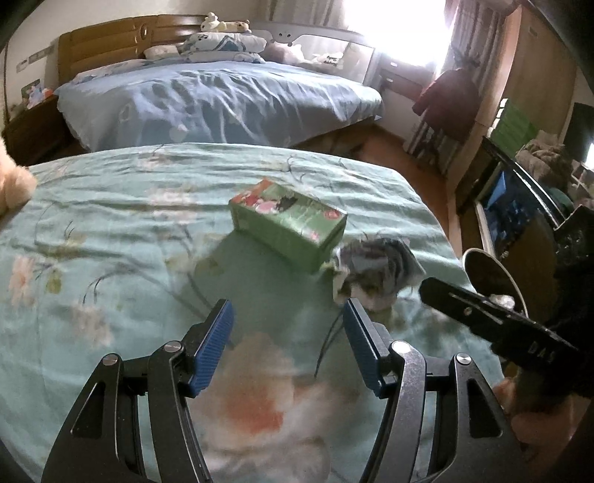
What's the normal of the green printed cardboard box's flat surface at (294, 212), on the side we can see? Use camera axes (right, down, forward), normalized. (0.04, -0.69, -0.72)
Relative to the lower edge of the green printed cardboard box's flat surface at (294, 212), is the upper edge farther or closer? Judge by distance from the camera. Farther.
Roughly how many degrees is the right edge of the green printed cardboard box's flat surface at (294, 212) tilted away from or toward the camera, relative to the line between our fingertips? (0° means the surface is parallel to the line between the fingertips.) Toward by 1 degree.
